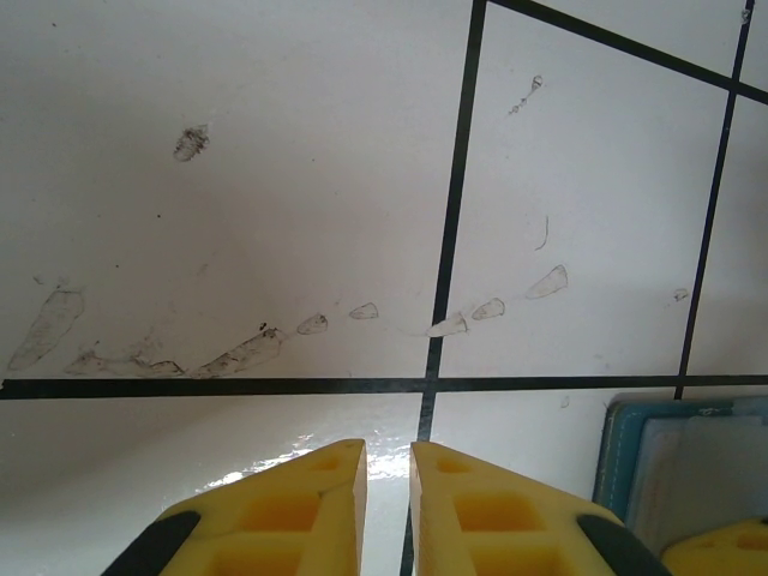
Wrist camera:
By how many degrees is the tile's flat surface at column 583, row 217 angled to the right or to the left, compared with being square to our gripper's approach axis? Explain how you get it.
Normal (right, down, forward): x=0.38, y=0.13, z=-0.91
Fingers: x=0.00, y=-0.44, z=0.90
Result: right by 24 degrees
